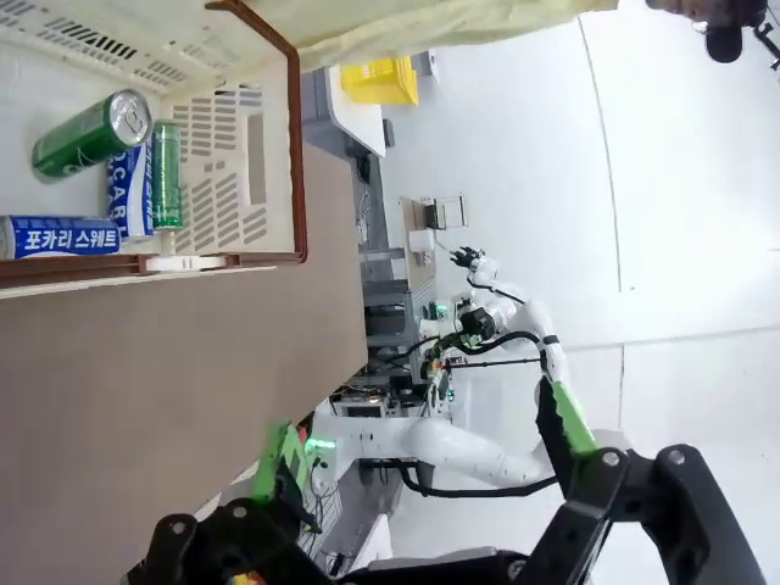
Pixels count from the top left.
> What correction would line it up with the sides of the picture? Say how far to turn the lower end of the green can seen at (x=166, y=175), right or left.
turn it left by 1°
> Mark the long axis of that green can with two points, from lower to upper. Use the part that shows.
(x=168, y=229) and (x=166, y=120)
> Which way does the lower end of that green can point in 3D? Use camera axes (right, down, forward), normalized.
x=0.09, y=0.99, z=0.06
